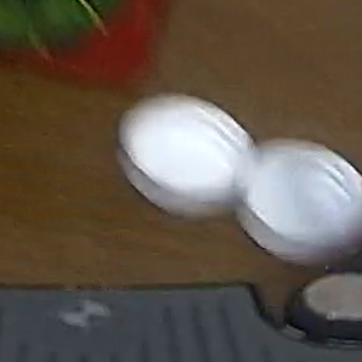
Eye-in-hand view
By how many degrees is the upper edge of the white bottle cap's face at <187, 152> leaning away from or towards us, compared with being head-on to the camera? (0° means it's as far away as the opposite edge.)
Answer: away by 38 degrees
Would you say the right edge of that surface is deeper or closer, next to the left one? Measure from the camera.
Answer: deeper
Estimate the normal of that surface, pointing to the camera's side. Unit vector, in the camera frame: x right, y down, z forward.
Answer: [0.13, -0.58, -0.80]
